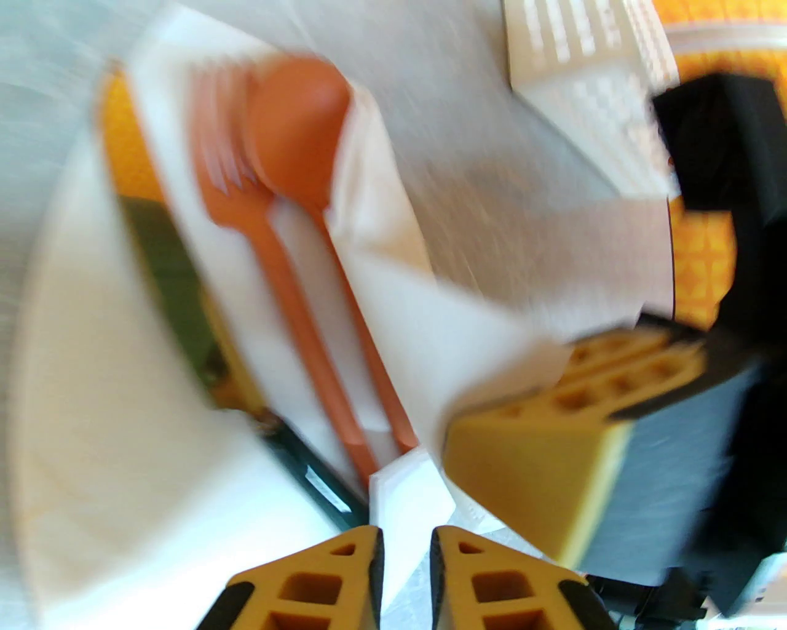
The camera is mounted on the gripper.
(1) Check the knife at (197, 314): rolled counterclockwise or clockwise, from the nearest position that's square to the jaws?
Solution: counterclockwise
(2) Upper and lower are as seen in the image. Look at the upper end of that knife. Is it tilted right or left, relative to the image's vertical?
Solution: left
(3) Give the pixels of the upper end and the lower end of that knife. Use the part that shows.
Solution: (94, 78) and (353, 535)
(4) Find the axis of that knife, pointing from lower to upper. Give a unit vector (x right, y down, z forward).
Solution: [-0.42, -0.85, -0.31]
